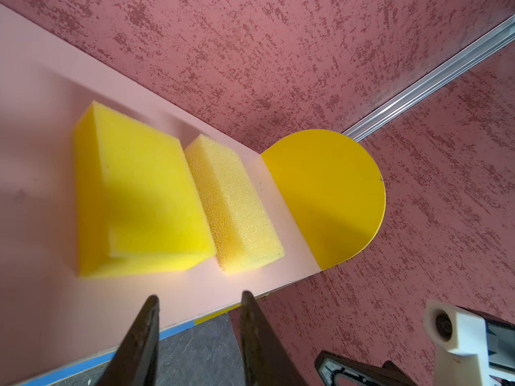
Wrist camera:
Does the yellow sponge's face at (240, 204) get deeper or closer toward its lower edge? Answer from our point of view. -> closer
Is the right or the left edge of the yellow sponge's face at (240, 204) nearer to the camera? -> the left edge
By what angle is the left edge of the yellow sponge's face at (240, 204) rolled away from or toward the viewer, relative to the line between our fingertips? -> toward the viewer by 44°
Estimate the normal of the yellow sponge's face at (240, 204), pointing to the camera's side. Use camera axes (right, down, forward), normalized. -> [0.79, -0.52, -0.33]
